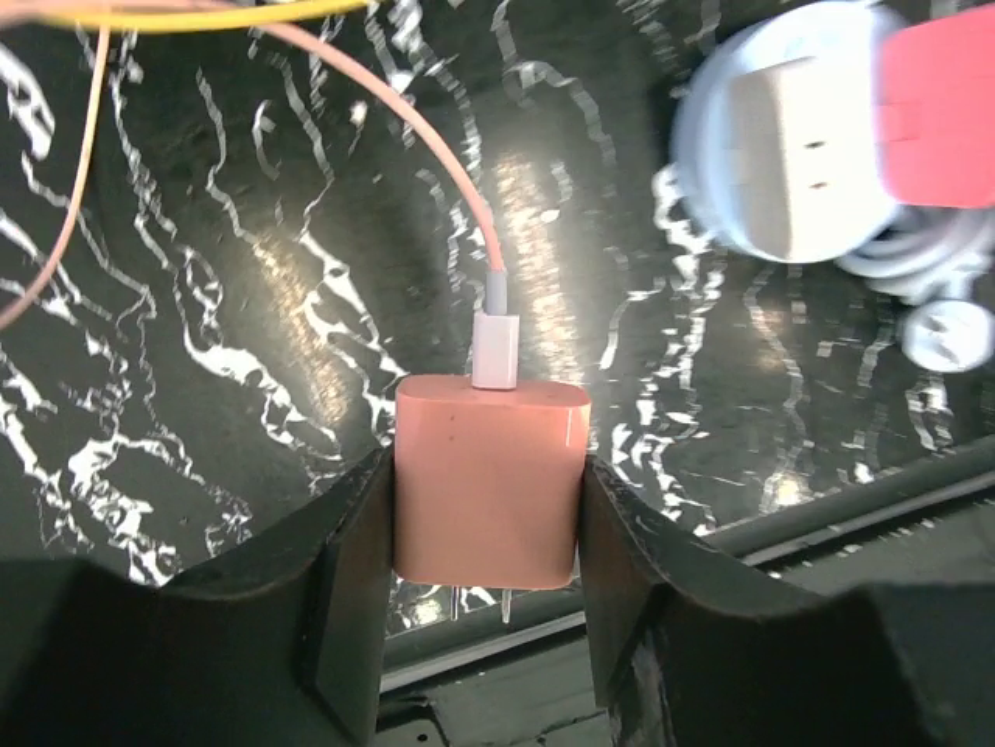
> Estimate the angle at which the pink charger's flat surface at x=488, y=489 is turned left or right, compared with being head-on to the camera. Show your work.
Normal (right, down, forward): [-0.02, 0.17, -0.99]
Result: 2° left
